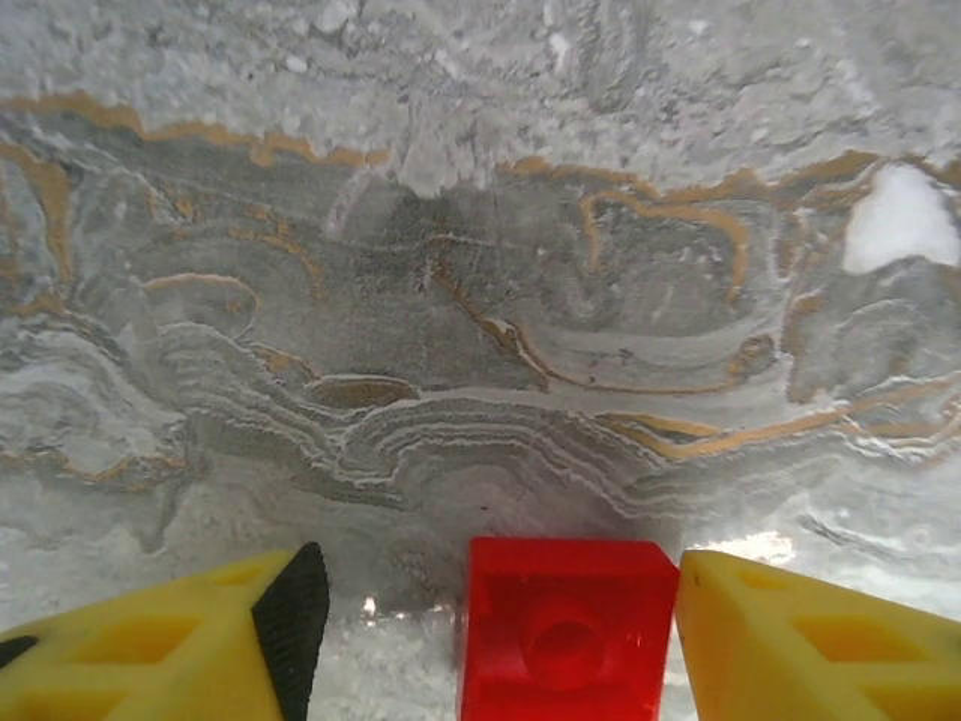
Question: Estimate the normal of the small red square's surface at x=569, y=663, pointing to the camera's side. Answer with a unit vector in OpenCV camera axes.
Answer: x=0.08, y=0.18, z=-0.98

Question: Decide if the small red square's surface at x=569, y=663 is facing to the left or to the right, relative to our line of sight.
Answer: right

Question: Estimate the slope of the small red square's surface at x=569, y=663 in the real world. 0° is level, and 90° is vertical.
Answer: 1°

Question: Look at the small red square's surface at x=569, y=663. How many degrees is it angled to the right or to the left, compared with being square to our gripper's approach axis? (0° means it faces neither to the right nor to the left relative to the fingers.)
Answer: 6° right

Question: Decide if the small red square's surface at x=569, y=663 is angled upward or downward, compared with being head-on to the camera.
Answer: down

